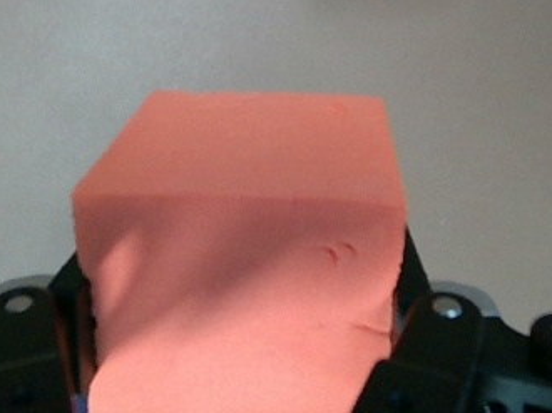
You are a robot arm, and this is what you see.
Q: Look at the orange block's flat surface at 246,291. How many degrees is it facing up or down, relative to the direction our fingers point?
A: Down by 7°.
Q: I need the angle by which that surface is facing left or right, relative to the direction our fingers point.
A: Left by 1°.
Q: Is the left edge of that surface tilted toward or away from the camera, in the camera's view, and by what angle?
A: Away by 6°.
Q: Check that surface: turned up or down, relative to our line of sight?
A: Down.
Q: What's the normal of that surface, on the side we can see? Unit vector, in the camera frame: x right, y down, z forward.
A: x=-0.05, y=0.48, z=-0.88
